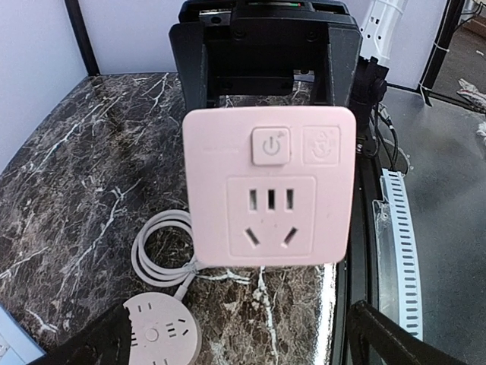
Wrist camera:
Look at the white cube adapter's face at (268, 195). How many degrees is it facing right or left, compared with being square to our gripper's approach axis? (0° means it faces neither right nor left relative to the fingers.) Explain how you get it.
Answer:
Normal (right, down, forward): x=-0.09, y=0.22, z=-0.97
Fingers: x=-0.02, y=-0.40, z=0.92
Result: Left by 6 deg.
